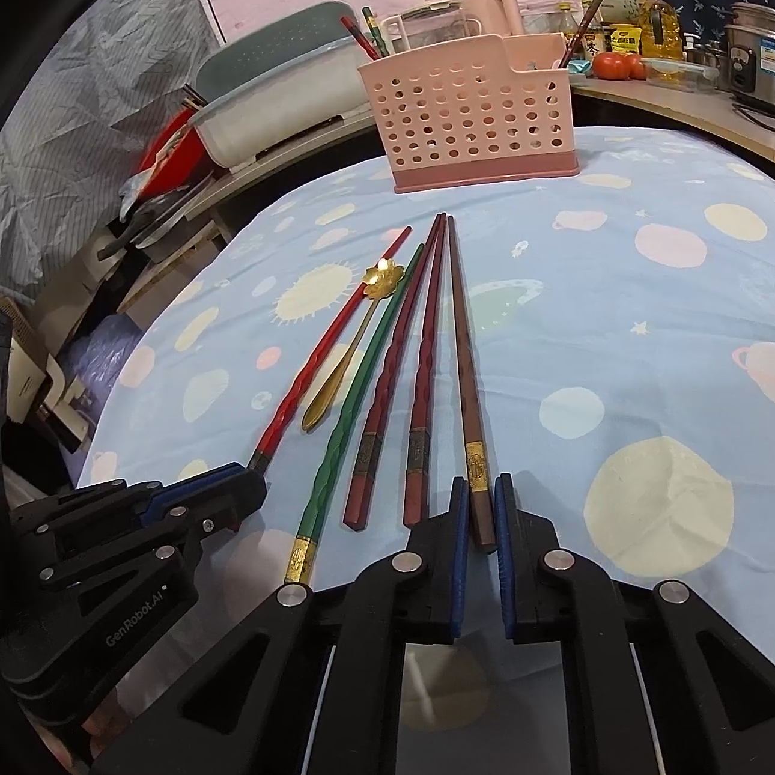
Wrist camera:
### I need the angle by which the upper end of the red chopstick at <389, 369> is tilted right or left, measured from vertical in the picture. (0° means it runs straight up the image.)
16 degrees right

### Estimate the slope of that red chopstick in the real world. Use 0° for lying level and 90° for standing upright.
1 degree

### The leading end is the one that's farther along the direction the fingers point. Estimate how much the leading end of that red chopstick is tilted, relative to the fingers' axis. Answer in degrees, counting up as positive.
38

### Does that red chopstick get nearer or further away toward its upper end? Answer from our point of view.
further away

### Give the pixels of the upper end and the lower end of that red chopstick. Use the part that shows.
<440, 212> and <352, 529>

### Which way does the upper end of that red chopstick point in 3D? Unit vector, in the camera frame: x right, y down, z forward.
x=0.21, y=-0.78, z=0.60

